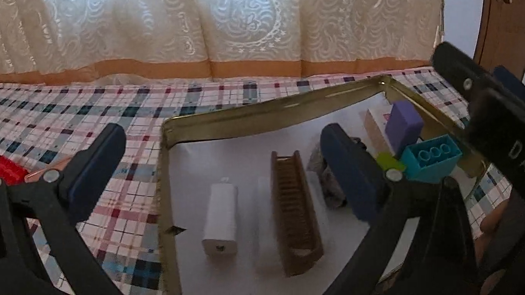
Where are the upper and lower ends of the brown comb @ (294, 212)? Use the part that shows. (281, 150) and (304, 273)
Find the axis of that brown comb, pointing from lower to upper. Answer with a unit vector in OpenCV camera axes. [-0.10, -0.71, 0.70]
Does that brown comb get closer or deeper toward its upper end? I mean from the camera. deeper
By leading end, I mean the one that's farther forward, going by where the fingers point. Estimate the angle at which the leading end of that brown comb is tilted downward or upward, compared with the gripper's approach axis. 8° upward
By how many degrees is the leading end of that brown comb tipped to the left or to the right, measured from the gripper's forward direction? 3° to the right
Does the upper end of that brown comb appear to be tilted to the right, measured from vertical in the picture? no
